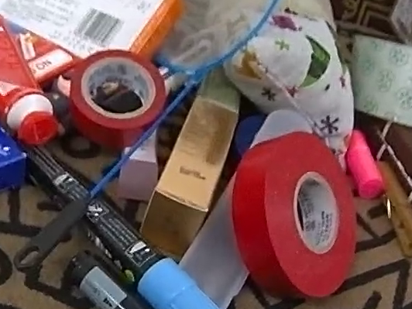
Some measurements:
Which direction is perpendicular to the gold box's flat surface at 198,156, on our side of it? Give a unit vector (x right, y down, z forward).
(0.26, -0.75, -0.61)

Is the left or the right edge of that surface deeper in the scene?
Right

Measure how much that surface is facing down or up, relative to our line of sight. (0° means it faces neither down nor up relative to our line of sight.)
Up by 50 degrees

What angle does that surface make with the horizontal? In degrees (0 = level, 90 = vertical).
1 degree

